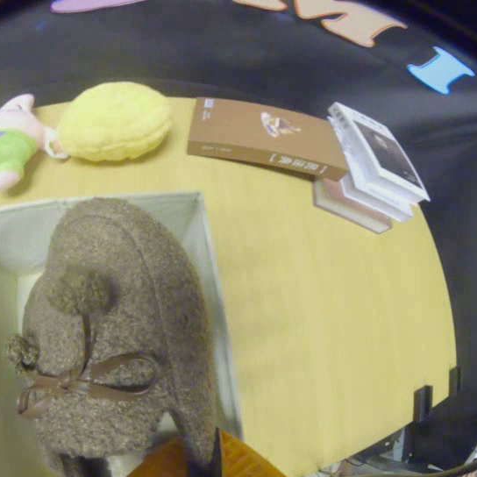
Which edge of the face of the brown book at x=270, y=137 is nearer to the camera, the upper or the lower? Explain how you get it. Normal (right, down, forward): (0.22, -0.43, -0.87)
Result: Lower.
